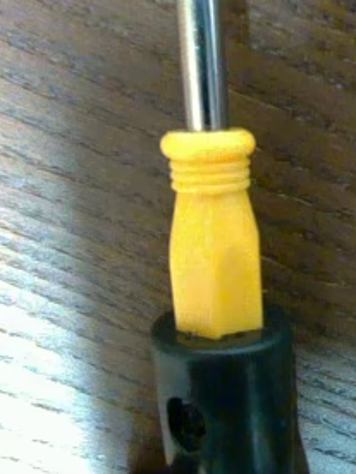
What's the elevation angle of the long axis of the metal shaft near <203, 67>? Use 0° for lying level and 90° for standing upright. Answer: 5 deg
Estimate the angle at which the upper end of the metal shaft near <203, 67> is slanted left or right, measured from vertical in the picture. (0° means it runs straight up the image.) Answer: 6 deg left
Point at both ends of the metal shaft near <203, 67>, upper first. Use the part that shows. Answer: <196, 0> and <209, 130>
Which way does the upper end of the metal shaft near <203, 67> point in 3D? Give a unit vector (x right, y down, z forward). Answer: [-0.11, -0.98, -0.18]
